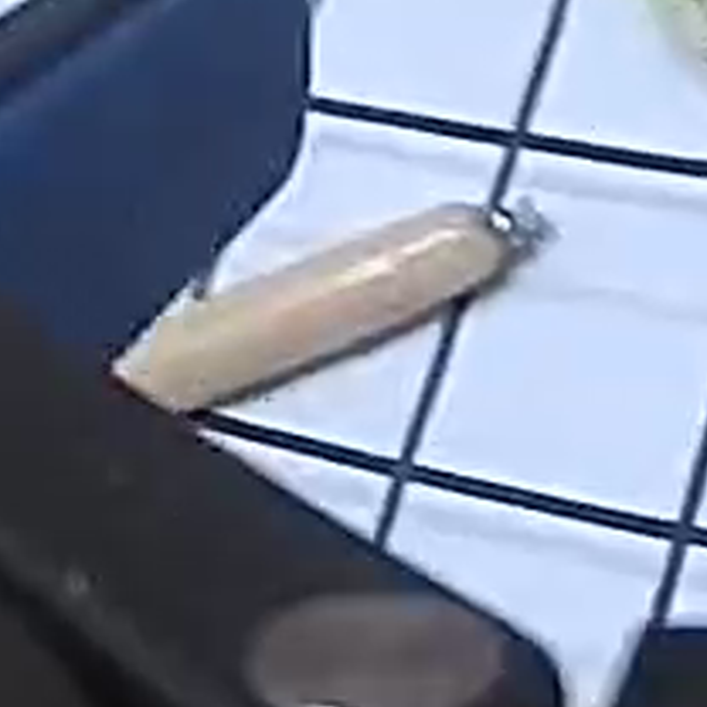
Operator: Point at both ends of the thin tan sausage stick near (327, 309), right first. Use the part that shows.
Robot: (528, 223) and (126, 391)
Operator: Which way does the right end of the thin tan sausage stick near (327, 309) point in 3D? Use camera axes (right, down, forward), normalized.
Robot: [0.88, -0.39, -0.29]
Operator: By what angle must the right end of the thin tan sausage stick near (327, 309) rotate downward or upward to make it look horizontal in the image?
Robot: turn it 23° down
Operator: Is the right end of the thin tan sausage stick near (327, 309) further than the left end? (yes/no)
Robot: no
